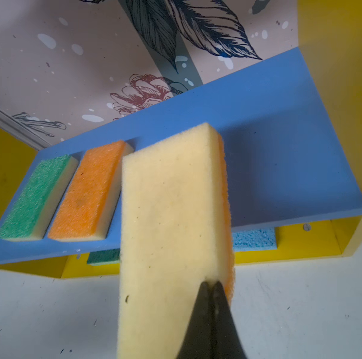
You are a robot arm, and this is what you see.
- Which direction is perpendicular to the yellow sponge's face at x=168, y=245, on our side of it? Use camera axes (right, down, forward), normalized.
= x=-0.56, y=-0.23, z=-0.80
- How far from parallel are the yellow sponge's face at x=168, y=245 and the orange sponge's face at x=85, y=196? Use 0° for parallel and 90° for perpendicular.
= 16°.
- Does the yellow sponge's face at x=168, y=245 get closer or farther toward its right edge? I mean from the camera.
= Closer.
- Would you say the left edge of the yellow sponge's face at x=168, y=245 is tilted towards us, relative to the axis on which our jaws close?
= No.
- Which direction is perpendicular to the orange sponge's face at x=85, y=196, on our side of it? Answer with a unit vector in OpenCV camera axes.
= x=-0.49, y=-0.49, z=-0.72
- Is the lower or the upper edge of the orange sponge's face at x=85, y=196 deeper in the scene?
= Upper.
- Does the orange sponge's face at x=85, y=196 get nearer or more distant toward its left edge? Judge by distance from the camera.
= More distant.
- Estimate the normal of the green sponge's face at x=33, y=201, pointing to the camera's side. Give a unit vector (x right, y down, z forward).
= x=-0.49, y=-0.49, z=-0.72
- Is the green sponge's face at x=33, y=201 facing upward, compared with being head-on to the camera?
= Yes.
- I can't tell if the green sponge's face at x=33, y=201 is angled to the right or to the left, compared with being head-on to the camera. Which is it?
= Left.
